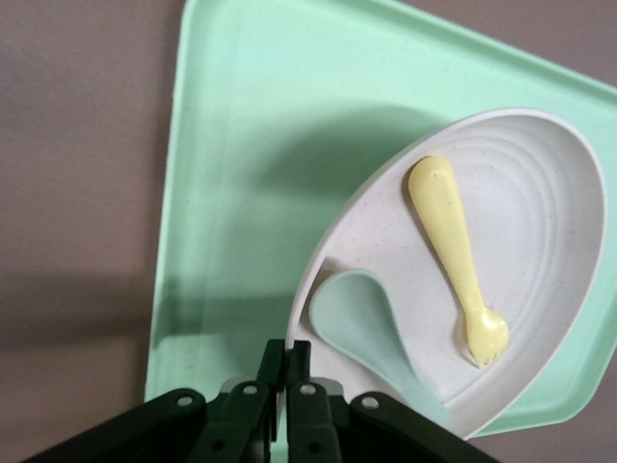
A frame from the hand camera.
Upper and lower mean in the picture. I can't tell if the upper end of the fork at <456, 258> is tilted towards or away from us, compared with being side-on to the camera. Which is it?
Towards.
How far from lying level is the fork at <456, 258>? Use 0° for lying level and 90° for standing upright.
1 degree.
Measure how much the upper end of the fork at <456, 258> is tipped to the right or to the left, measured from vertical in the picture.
Left by 21 degrees.
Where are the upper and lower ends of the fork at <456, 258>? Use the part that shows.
<419, 160> and <497, 366>
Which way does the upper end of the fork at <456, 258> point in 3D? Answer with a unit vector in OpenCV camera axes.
x=-0.46, y=-0.77, z=-0.45
